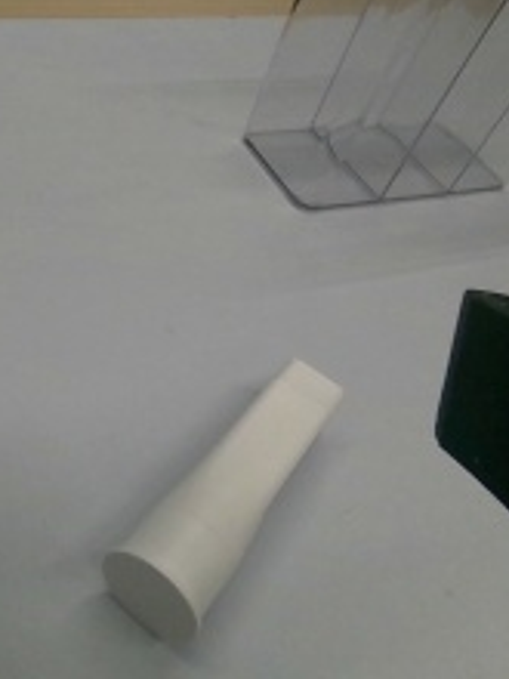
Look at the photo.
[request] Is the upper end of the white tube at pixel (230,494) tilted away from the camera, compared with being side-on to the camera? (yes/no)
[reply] Yes.
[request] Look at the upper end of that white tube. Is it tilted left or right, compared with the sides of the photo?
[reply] Right.
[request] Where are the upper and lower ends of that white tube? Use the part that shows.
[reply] (316,373) and (140,620)
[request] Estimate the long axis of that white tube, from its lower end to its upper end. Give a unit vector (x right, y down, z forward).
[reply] (0.43, -0.51, 0.75)
